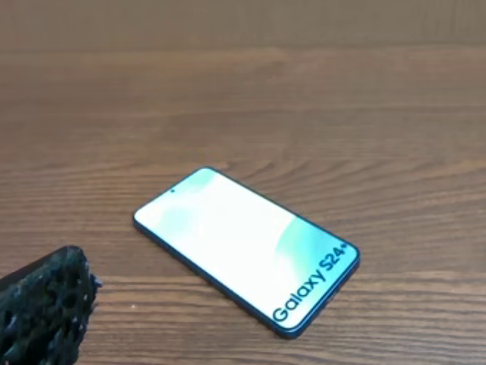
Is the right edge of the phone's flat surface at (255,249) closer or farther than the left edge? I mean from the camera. Closer.
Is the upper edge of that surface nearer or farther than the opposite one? Farther.
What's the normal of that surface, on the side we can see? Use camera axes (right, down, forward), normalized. [-0.15, -0.76, -0.63]
